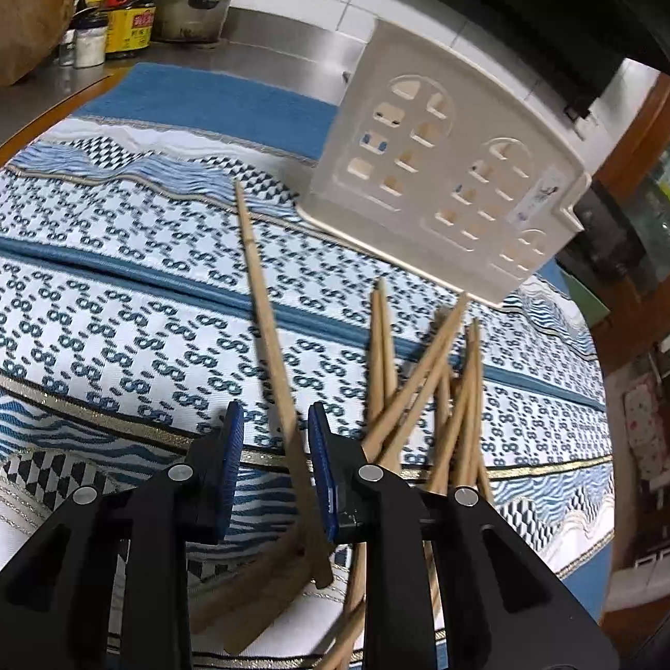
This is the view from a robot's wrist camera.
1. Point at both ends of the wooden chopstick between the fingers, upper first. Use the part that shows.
(x=235, y=180) and (x=326, y=586)
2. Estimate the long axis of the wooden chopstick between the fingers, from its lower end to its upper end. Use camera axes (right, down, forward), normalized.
[-0.28, -0.87, 0.41]
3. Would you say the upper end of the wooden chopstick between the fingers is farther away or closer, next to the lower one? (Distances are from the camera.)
Farther away.
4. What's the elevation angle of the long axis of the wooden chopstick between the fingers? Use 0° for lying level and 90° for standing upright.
2 degrees.
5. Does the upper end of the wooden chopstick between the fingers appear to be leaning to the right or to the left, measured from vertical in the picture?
Left.
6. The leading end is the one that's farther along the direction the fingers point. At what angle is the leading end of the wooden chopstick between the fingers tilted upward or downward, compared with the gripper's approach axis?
Up by 46 degrees.
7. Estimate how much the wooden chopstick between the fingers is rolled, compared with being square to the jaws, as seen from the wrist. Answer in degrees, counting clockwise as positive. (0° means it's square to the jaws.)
-16
